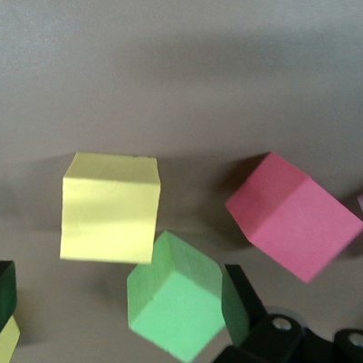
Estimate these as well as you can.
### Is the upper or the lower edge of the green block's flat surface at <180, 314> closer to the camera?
The upper edge

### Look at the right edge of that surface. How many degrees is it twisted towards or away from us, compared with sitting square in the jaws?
2 deg away from us

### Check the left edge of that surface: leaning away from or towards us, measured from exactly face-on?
Towards us

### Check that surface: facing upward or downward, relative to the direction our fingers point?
Downward

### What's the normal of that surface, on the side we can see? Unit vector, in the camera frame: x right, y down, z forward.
[0.14, 0.34, -0.93]

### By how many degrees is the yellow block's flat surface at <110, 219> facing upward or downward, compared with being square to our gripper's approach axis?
12 deg downward

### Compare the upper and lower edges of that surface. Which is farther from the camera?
The lower edge

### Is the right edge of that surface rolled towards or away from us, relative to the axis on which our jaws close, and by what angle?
3 deg away from us

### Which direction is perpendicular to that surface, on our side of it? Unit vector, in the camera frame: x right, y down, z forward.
[0.17, 0.37, -0.91]

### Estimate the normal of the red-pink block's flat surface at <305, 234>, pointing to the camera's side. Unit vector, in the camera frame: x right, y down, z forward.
[0.14, 0.36, -0.92]

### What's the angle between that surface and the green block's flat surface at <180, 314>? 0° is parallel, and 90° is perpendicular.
1 deg

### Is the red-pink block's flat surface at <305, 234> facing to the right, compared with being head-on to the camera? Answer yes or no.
Yes

